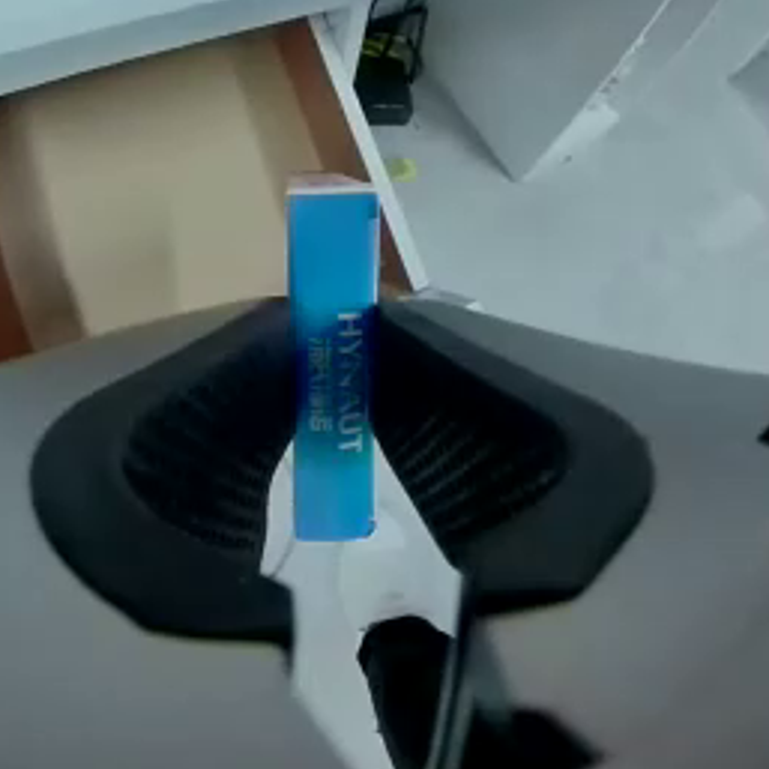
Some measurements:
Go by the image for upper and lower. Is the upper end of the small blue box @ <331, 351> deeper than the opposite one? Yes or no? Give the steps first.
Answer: Ends: upper <328, 180>; lower <335, 540>
Axis, lower to upper (right, down, forward): (0.01, -0.85, -0.52)
Result: No.
